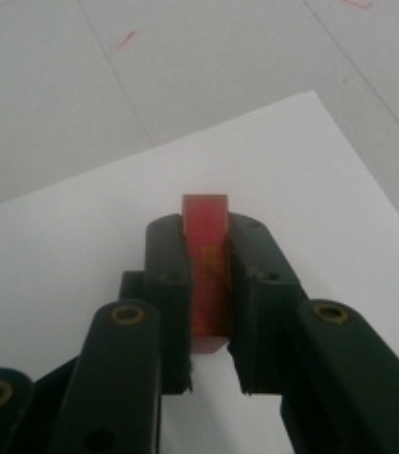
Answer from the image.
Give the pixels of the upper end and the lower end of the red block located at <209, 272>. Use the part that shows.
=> <204, 194> and <215, 352>
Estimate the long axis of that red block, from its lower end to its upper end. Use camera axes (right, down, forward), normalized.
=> (-0.06, -0.90, 0.43)
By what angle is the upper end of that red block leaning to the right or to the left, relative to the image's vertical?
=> To the left by 4 degrees
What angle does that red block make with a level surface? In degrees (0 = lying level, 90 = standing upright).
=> 4 degrees
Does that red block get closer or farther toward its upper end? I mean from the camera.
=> Farther
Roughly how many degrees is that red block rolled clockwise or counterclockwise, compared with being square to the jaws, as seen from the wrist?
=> Counterclockwise by 2 degrees
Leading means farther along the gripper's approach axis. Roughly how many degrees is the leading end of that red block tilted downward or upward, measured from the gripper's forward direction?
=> Upward by 46 degrees
